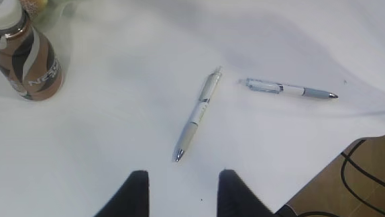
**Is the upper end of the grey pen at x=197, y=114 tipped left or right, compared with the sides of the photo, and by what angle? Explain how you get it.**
Ends: upper x=219, y=67; lower x=175, y=161
Result: 25 degrees right

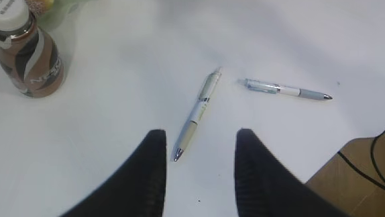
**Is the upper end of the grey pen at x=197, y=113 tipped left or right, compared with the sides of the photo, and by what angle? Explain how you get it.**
Ends: upper x=219, y=66; lower x=174, y=161
Result: 25 degrees right

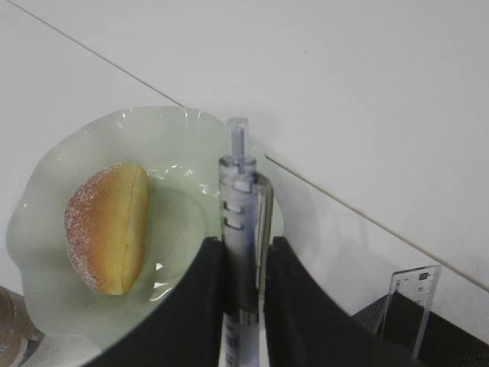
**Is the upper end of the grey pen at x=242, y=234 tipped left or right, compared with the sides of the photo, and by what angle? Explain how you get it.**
Ends: upper x=239, y=118; lower x=247, y=366
Result: 2 degrees left

